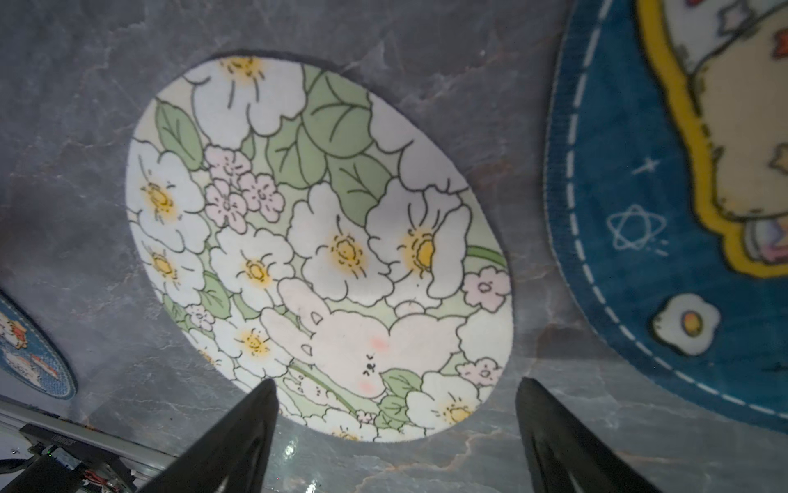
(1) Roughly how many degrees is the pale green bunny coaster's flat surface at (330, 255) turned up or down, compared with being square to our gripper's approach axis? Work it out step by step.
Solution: Normal (right, down, forward): [-0.27, 0.45, -0.85]
Fingers: [0.01, -0.46, 0.89]
Result: 1° down
